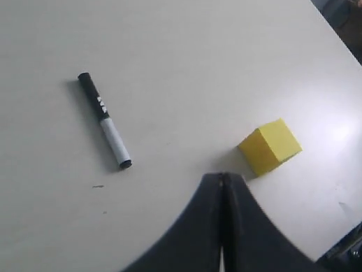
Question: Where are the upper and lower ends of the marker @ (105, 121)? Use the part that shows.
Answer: (82, 73) and (127, 167)

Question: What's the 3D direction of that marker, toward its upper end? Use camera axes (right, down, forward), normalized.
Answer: (-0.46, -0.85, 0.26)

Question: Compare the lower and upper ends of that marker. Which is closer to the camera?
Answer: the lower end

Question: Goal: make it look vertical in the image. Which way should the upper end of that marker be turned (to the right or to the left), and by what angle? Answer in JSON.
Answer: {"turn": "right", "degrees": 26}

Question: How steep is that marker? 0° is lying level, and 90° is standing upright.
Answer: 3°

